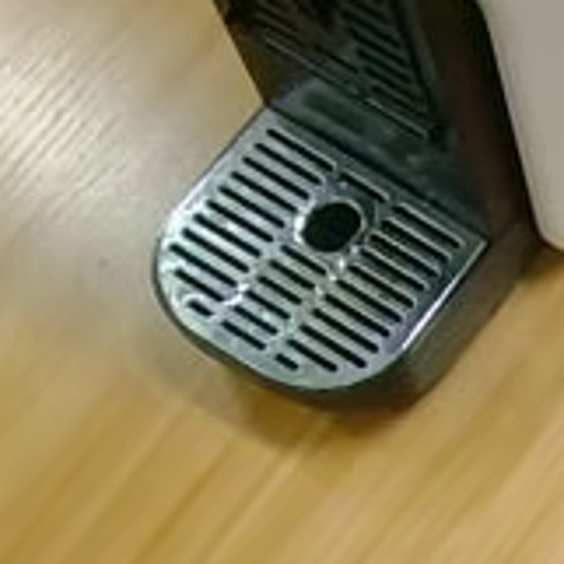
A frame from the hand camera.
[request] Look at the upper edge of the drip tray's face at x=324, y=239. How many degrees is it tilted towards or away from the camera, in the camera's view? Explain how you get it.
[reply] Normal (right, down, forward): x=-0.30, y=-0.56, z=-0.77
Result: 38° away from the camera
